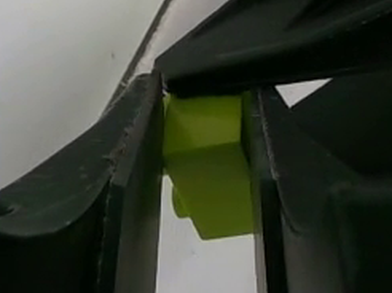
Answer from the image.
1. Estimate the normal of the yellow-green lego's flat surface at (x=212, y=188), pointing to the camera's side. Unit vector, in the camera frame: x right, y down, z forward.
x=-0.07, y=0.71, z=-0.70
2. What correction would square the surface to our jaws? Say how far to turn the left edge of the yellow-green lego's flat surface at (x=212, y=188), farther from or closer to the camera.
Turn it 2 degrees closer to the camera
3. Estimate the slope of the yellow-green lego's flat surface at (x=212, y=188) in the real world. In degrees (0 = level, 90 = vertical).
71 degrees
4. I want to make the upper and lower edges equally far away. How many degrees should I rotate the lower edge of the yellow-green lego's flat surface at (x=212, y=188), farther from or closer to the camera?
Turn it 49 degrees closer to the camera
